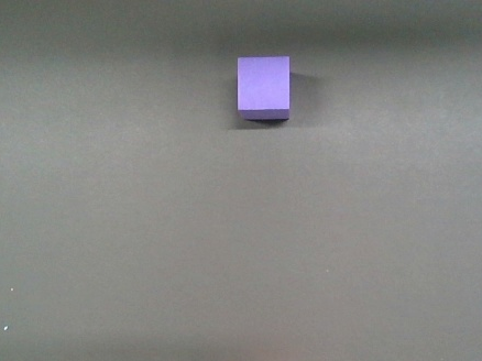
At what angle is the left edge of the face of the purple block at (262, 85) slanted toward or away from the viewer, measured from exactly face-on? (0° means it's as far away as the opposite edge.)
4° away
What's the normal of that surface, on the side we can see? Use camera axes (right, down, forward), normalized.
[-0.12, -0.07, -0.99]
